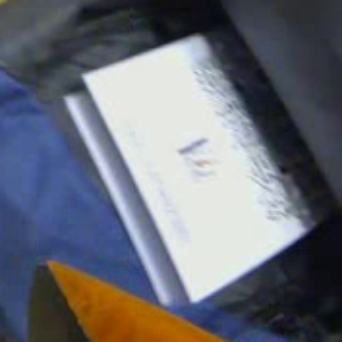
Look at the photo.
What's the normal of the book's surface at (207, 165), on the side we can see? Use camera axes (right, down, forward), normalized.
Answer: [0.47, -0.16, -0.87]
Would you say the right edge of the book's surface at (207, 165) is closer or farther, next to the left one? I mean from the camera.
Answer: Farther.
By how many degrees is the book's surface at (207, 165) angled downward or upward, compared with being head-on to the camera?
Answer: Upward by 12°.
